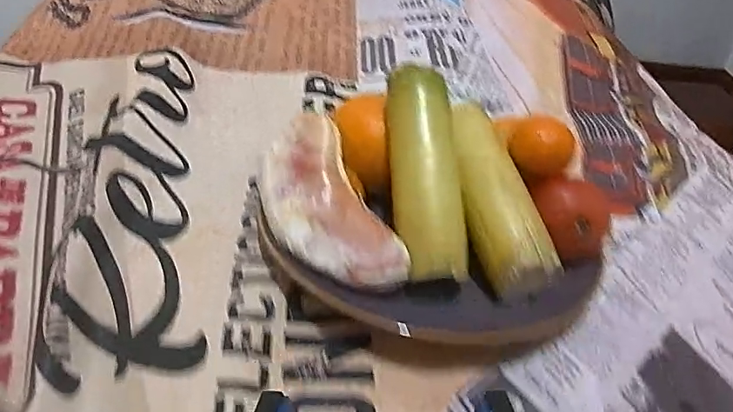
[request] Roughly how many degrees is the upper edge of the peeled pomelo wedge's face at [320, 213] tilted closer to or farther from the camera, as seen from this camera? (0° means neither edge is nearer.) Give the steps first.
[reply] Normal (right, down, forward): x=-0.08, y=-0.46, z=-0.89
Result: farther from the camera by 27°
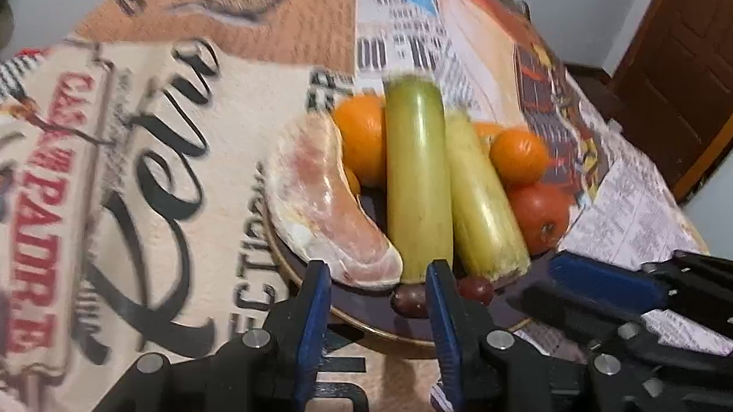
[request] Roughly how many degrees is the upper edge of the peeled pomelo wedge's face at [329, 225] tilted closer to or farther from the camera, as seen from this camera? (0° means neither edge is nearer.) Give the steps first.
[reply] Normal (right, down, forward): x=0.05, y=-0.34, z=-0.94
Result: farther from the camera by 17°
